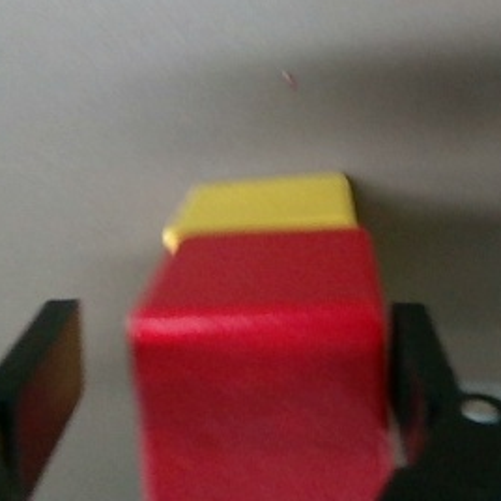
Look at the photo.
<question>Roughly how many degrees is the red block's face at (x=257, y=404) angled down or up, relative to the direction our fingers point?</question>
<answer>2 deg down</answer>
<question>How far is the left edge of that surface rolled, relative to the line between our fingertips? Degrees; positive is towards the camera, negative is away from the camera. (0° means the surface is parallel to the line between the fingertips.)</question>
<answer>-3</answer>
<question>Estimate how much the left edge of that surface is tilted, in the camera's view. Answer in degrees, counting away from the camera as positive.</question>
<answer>6</answer>
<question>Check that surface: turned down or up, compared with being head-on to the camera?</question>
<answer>Down</answer>
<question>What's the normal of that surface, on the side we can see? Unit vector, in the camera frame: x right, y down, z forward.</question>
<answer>[-0.09, 0.36, -0.93]</answer>
